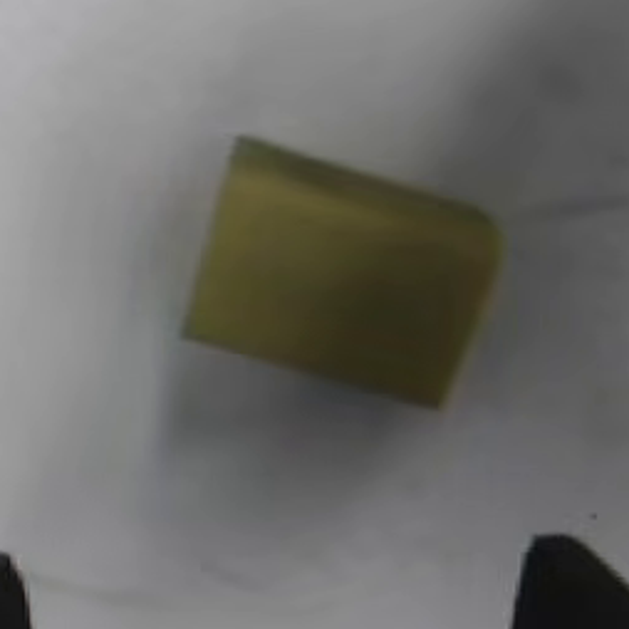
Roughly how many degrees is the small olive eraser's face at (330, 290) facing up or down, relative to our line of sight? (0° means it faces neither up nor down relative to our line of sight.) 20 deg down
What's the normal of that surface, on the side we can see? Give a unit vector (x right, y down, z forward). x=-0.03, y=0.36, z=-0.93
